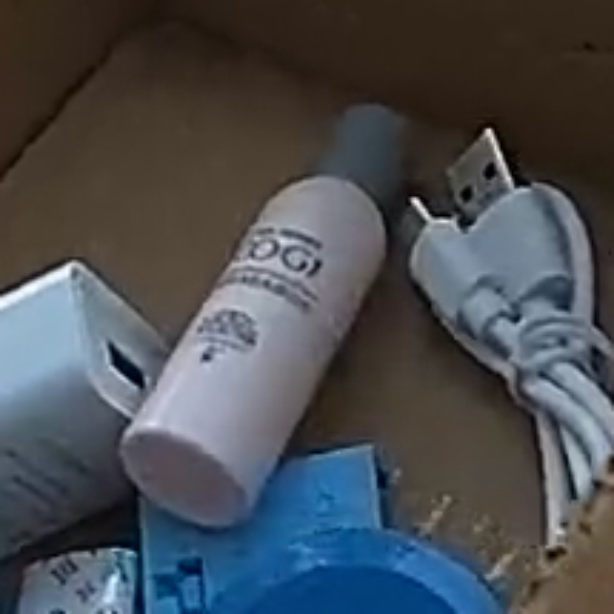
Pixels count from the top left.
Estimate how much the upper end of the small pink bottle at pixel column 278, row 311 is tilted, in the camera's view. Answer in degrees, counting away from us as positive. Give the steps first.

Ends: upper column 401, row 115; lower column 160, row 508
Axis, lower to upper (right, down, forward): [0.42, -0.69, 0.59]
Result: 37

